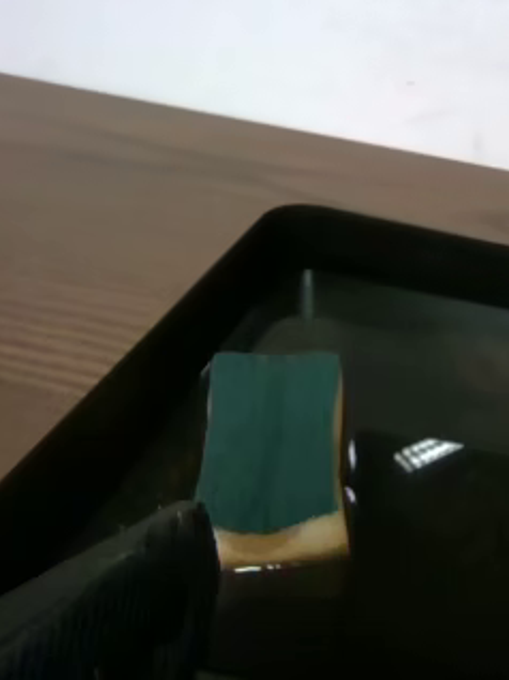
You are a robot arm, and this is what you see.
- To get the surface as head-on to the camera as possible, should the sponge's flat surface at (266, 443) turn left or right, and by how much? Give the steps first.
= Normal (right, down, forward): x=-0.01, y=-0.74, z=-0.67
Result: turn it right by 2 degrees
